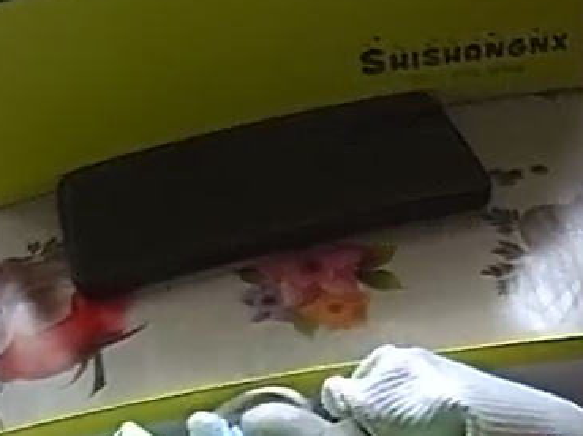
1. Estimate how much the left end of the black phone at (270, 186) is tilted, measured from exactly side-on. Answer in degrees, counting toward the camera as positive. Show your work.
Ends: left (63, 246); right (480, 142)
Axis, right to left (right, down, forward): (-0.96, 0.26, -0.14)
Result: 8
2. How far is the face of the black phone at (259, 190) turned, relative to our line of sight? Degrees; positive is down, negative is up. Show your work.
Normal (right, down, forward): (-0.11, -0.75, -0.66)
Result: -50
